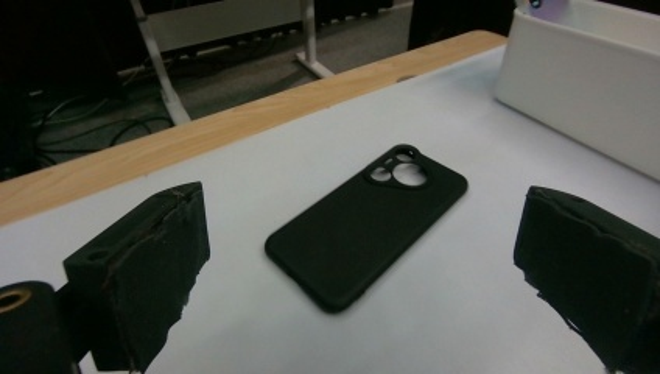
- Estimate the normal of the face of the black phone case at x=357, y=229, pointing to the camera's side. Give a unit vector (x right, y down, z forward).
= [0.00, -0.70, -0.71]
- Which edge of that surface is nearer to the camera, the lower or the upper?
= Lower
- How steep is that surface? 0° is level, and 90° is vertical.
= 1 deg
